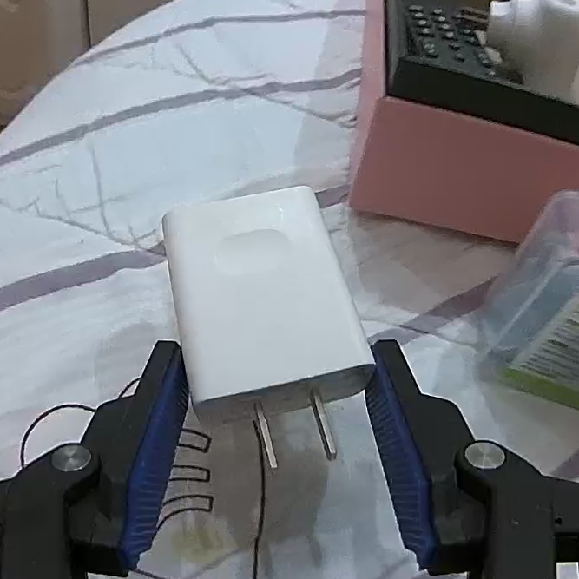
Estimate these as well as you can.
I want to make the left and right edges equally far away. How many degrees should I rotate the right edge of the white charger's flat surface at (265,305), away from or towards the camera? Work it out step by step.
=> Normal (right, down, forward): [0.03, -0.53, -0.85]
Result: 0 deg
